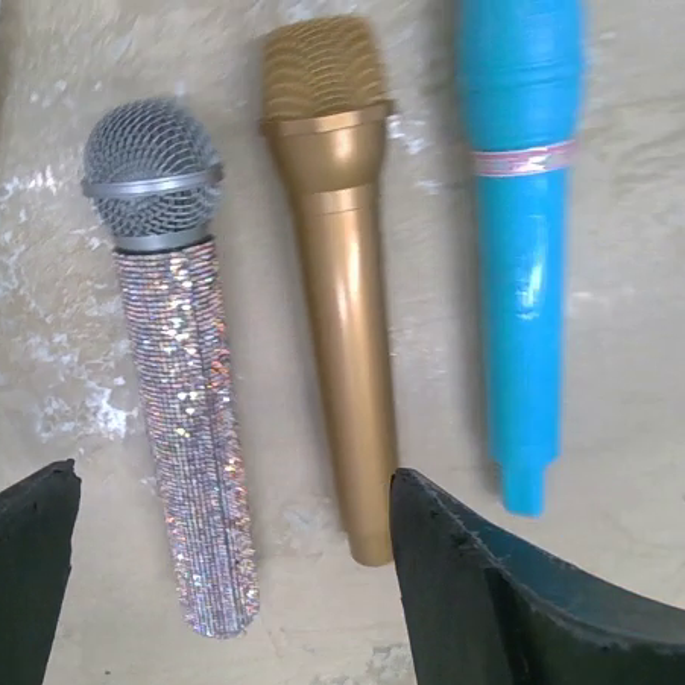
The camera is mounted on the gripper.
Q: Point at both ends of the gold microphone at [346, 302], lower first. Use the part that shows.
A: [373, 566] and [316, 19]
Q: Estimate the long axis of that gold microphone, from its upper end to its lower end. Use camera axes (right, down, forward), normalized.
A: x=0.10, y=0.89, z=0.44
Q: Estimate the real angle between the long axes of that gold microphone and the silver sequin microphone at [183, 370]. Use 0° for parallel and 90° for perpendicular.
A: 5 degrees
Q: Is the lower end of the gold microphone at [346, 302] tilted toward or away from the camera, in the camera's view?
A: away from the camera
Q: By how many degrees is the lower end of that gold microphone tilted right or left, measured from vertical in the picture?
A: 6 degrees right
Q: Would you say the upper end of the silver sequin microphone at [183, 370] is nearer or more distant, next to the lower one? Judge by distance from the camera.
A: nearer
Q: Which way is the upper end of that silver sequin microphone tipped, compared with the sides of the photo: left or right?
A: left
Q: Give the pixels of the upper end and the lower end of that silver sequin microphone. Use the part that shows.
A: [139, 99] and [227, 638]
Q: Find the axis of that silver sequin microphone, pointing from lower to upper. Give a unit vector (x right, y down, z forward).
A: x=-0.05, y=-0.92, z=-0.38
